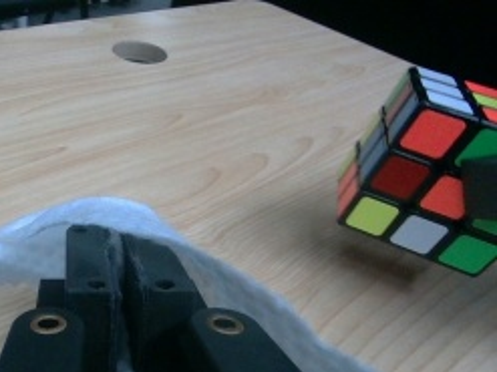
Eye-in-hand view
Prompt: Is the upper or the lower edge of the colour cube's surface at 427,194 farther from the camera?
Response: Lower.

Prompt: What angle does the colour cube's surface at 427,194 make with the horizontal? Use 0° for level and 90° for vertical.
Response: 82°.

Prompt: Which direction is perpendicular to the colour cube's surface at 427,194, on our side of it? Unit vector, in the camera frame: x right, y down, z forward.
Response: x=-0.14, y=0.40, z=-0.91

